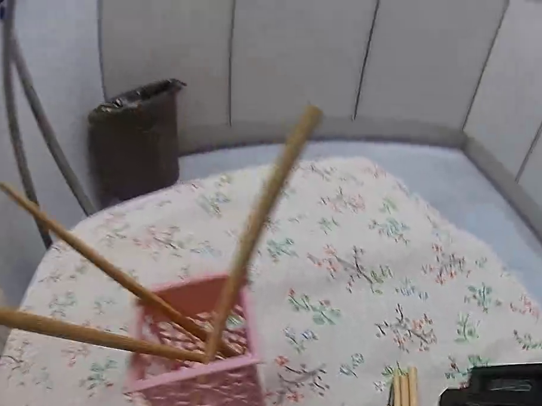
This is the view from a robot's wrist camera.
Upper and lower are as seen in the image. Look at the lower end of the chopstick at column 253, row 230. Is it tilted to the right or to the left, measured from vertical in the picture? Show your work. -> Ends: lower column 207, row 362; upper column 316, row 106
Result: Left.
